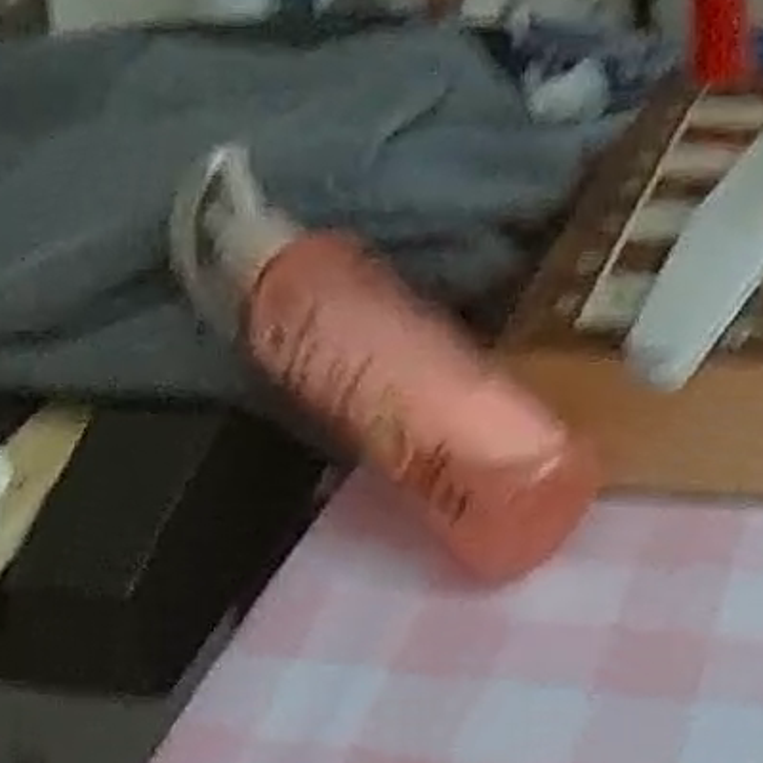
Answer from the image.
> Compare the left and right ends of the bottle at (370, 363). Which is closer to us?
right
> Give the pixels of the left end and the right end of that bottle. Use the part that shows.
(174, 193) and (571, 534)
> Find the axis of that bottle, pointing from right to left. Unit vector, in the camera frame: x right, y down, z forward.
[-0.63, -0.54, 0.56]
